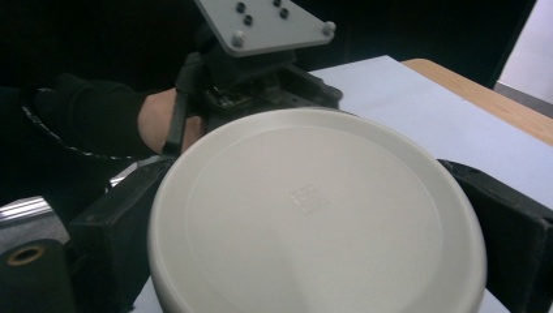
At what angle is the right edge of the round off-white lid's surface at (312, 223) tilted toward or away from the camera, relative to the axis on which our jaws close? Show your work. Normal (right, down, forward): [0.01, -0.67, -0.75]
Line between the fingertips: [1.00, 0.01, 0.01]
Result: 0 degrees.
